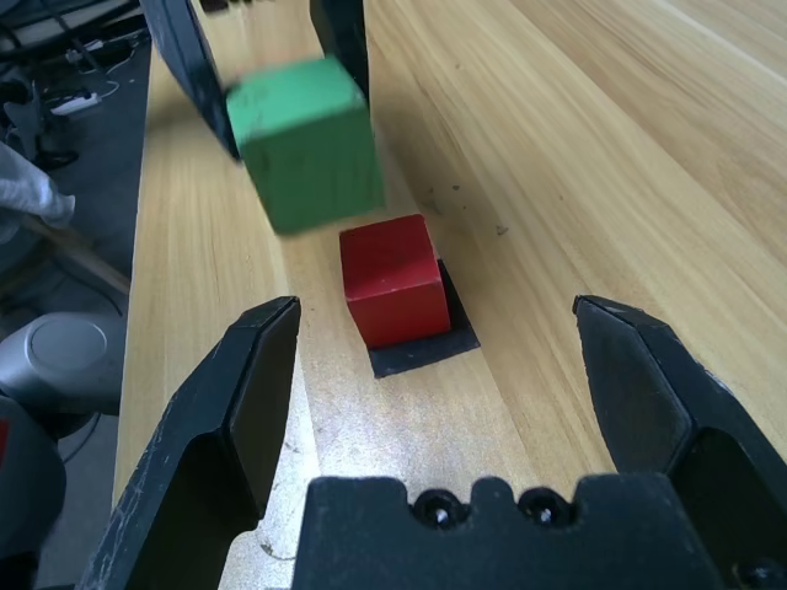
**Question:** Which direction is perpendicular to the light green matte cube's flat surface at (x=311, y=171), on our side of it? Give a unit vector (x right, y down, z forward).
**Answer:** x=0.26, y=0.69, z=-0.68

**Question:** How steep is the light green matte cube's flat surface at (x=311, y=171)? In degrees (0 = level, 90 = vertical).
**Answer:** 85 degrees.

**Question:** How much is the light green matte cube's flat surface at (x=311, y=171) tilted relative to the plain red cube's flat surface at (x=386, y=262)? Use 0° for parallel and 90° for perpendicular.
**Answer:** 82 degrees.

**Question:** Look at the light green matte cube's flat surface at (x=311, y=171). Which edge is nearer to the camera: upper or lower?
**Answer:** Upper.

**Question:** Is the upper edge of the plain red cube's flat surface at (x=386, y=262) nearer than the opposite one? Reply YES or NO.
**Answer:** NO

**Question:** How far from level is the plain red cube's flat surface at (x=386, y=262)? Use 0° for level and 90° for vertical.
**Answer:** 3 degrees.

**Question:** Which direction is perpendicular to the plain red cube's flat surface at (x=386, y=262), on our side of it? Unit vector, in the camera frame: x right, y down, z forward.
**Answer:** x=-0.15, y=-0.54, z=-0.83

